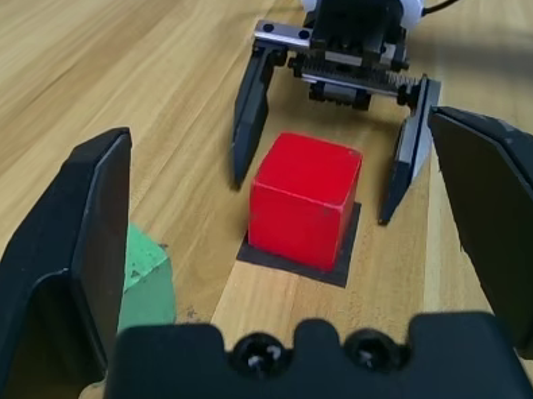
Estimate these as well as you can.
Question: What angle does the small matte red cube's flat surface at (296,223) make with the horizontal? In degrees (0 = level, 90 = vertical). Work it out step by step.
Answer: Normal (right, down, forward): [-0.32, 0.63, -0.71]
Up: [0.07, -0.72, -0.69]
Result: 89 degrees

